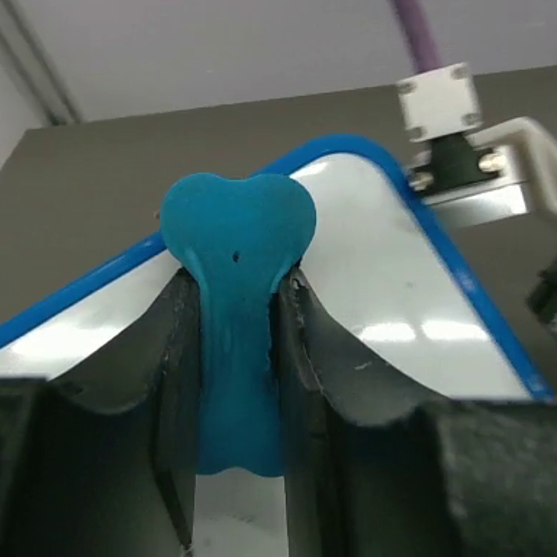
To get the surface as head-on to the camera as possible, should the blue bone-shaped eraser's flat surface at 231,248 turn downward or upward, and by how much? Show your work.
Normal (right, down, forward): [-0.01, -0.08, -1.00]
Result: turn it 8 degrees down
